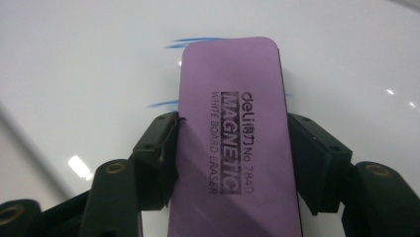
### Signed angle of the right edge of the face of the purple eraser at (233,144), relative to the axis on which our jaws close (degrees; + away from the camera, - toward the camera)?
-7

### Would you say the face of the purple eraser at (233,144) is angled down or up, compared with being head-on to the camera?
up

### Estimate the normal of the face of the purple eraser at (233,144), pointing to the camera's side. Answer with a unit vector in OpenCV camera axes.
x=-0.11, y=-0.31, z=-0.94

